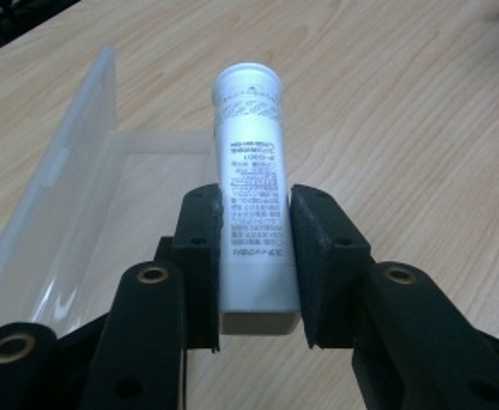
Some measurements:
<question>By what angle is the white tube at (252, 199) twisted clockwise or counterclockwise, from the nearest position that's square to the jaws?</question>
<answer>1 degree counterclockwise</answer>
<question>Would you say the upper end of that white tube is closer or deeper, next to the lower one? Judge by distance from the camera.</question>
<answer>Deeper</answer>
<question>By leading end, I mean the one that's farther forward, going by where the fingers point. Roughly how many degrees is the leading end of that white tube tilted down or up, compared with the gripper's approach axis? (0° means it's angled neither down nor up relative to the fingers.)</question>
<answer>47 degrees up</answer>
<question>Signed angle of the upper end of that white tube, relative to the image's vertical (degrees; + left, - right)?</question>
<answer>3</answer>
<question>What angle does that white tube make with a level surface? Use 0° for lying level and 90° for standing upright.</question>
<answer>8 degrees</answer>
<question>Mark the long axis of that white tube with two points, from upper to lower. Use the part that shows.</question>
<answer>(245, 63) and (260, 334)</answer>
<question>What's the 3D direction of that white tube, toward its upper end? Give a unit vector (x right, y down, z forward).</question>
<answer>(-0.05, -0.90, 0.43)</answer>
